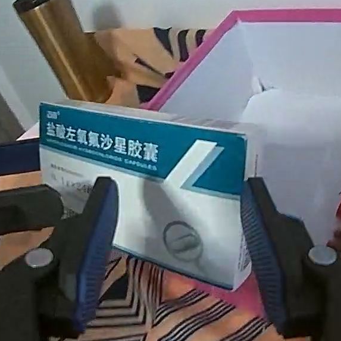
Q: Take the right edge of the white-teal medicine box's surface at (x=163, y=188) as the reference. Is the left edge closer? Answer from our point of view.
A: No.
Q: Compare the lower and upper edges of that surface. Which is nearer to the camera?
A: Upper.
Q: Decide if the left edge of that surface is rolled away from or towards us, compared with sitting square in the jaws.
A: Away.
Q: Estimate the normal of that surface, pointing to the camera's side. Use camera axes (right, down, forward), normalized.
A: (-0.52, 0.17, -0.84)
